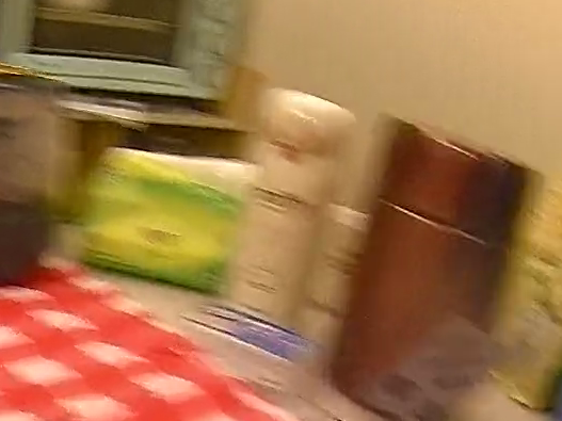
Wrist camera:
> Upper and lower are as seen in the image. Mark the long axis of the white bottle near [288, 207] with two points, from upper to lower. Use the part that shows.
[312, 95] and [262, 319]
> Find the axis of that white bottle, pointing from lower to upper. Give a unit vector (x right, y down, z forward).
(0.23, -0.95, -0.22)
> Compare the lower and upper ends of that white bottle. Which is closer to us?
upper
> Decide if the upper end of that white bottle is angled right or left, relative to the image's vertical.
right
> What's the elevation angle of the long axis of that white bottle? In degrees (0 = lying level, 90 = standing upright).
89 degrees
